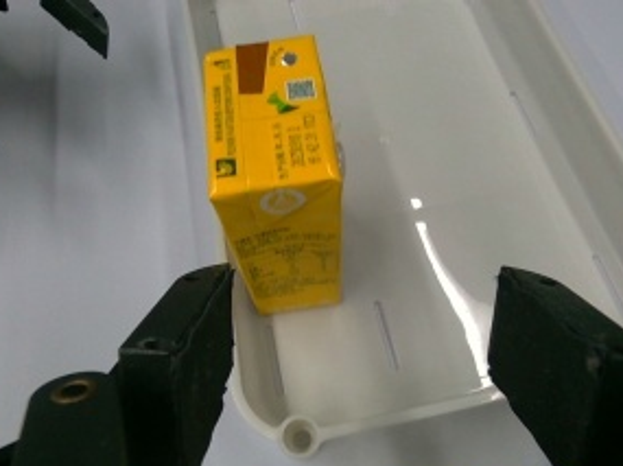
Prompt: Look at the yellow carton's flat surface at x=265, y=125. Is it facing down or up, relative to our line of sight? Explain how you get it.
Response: Normal (right, down, forward): (-0.05, -0.49, -0.87)
Result: up

